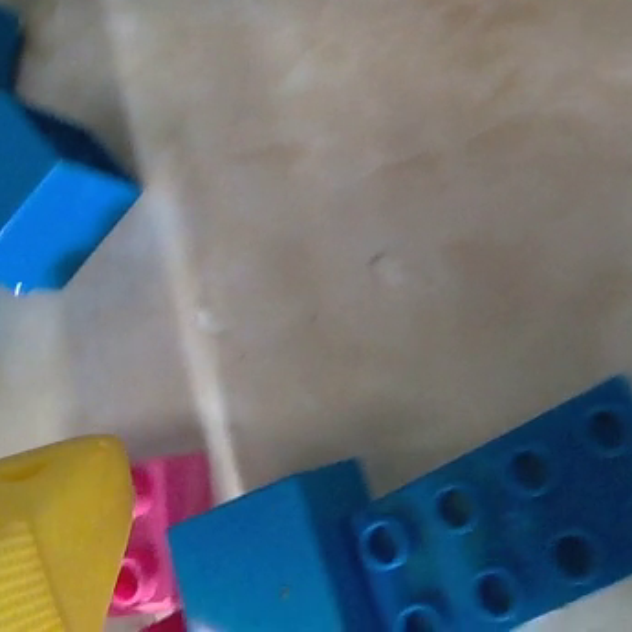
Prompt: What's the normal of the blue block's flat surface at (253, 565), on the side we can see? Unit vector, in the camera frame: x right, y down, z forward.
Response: (-0.46, -0.09, -0.88)

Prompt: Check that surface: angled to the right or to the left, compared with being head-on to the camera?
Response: to the left

